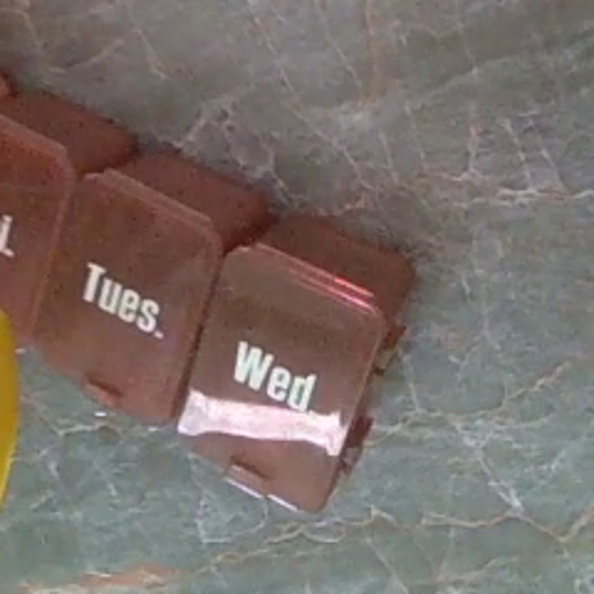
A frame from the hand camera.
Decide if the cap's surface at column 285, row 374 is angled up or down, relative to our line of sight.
Down
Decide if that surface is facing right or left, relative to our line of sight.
Left
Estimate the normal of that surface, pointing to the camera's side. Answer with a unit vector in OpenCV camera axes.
(-0.39, 0.38, -0.84)
